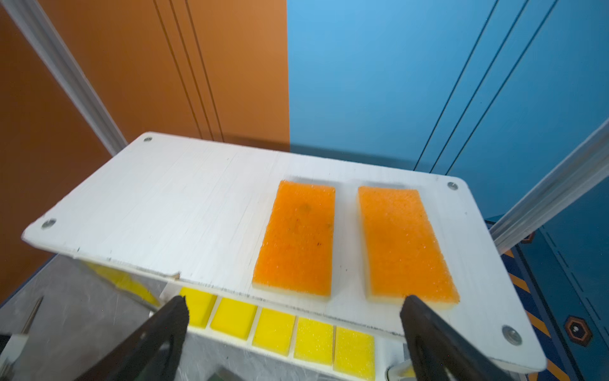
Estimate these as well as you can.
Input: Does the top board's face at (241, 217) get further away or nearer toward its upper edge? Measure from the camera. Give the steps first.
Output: Normal (right, down, forward): x=0.02, y=-0.69, z=-0.72
Result: Further away
